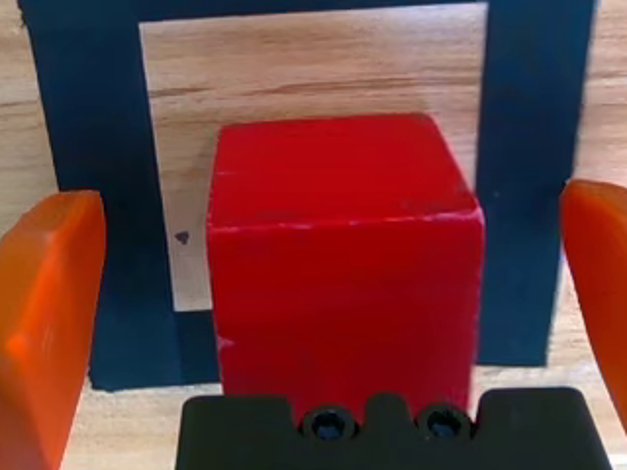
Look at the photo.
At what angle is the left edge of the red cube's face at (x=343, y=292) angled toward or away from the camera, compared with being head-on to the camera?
6 degrees toward.
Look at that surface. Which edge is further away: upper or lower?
Lower.
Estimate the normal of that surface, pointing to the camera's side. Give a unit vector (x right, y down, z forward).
x=0.06, y=0.52, z=-0.85
